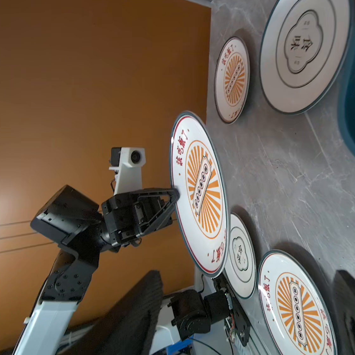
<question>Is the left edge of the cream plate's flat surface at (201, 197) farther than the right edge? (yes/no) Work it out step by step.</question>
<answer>Normal (right, down, forward): x=-0.95, y=0.15, z=-0.29
Result: Yes</answer>
